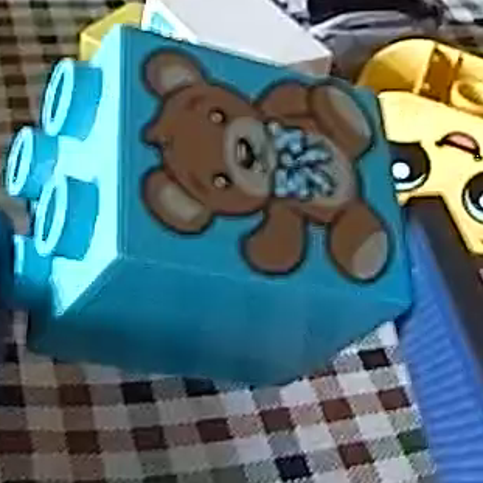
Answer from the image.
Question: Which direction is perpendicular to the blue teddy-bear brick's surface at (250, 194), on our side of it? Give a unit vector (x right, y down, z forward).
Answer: x=0.47, y=-0.39, z=-0.79

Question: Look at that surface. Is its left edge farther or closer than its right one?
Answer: closer

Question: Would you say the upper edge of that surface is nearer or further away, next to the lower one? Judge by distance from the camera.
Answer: further away

